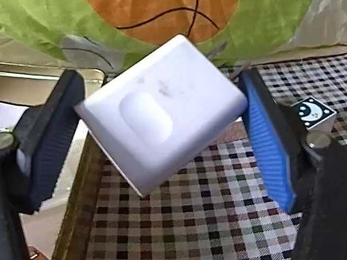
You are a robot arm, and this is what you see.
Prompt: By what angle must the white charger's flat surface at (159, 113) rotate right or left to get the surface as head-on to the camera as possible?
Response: Turn it 1 deg left.

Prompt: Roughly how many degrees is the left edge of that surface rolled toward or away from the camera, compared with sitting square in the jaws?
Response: 0 deg.

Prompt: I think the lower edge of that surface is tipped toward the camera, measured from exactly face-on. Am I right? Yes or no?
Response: Yes.

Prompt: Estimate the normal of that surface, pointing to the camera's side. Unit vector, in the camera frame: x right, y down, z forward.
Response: (0.06, -0.24, -0.97)

